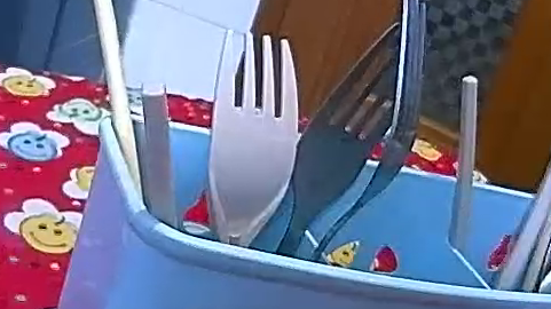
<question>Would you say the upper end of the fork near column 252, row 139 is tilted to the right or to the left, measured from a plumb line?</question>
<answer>Left.</answer>
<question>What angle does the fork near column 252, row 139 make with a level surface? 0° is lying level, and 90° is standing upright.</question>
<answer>63 deg.</answer>
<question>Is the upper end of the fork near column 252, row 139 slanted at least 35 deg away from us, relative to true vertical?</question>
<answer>No.</answer>
